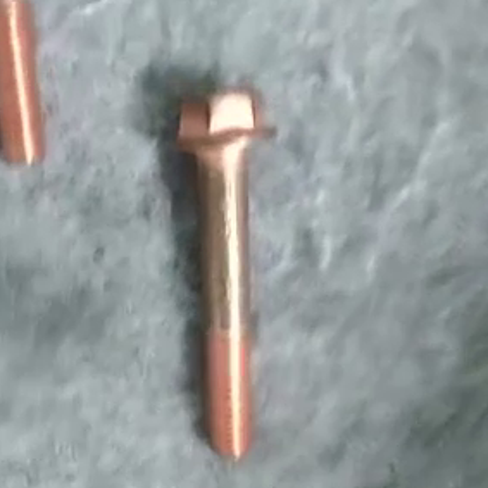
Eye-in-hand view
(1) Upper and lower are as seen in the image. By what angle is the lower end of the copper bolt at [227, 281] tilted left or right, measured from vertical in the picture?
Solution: Right by 2 degrees
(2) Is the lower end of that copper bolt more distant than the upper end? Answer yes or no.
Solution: Yes
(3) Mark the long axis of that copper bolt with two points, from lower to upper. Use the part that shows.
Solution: [233, 457] and [220, 92]
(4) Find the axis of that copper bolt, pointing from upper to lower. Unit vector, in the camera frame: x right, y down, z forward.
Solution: [0.05, 0.97, 0.25]
